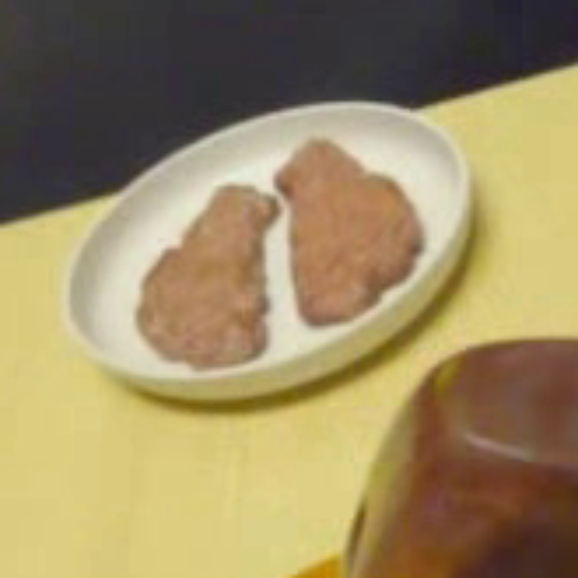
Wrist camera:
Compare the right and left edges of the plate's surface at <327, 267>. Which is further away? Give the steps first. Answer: Normal (right, down, forward): (-0.37, -0.67, -0.64)
Result: the left edge
